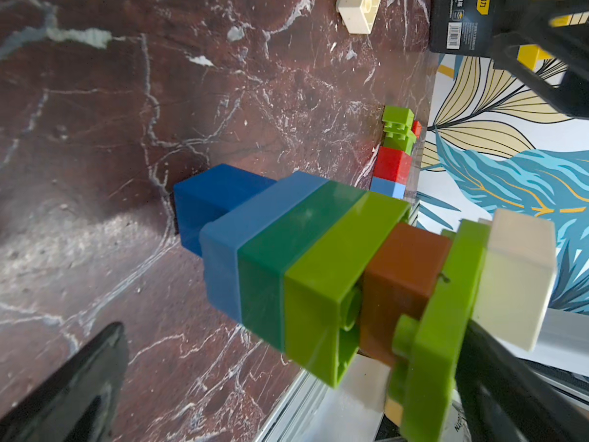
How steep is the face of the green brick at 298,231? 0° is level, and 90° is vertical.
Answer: 89°
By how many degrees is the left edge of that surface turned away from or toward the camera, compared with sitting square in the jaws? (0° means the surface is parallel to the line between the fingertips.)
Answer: 2° away
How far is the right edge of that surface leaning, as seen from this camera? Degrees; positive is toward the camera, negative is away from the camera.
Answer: 2
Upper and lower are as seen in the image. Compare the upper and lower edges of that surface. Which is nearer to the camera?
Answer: lower
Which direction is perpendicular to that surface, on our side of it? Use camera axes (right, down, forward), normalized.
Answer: [-0.03, -0.82, -0.56]
